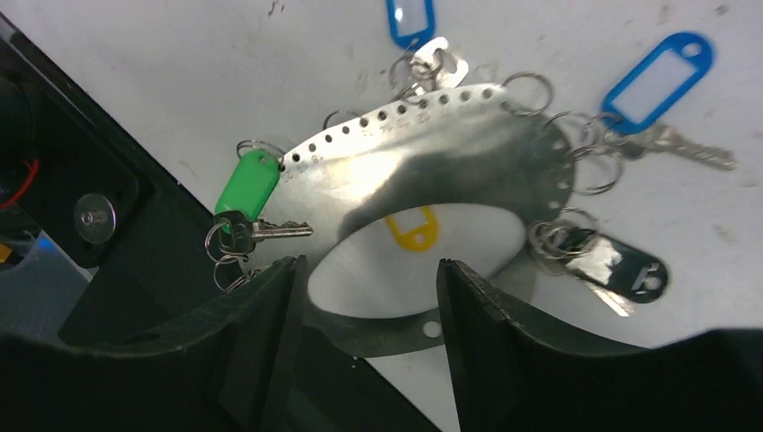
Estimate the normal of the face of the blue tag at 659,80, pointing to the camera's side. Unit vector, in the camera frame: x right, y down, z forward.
[-0.22, 0.08, -0.97]
